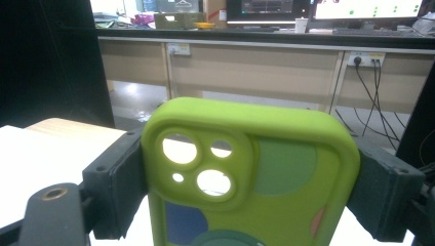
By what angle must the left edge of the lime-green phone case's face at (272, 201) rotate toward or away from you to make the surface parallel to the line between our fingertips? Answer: Turn it toward me by 7 degrees.
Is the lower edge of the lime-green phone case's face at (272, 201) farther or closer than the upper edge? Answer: Farther.
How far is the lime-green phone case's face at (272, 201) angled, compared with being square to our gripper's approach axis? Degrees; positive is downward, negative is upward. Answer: 2
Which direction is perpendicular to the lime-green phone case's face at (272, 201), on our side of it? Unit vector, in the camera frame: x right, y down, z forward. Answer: [-0.12, 0.32, -0.94]
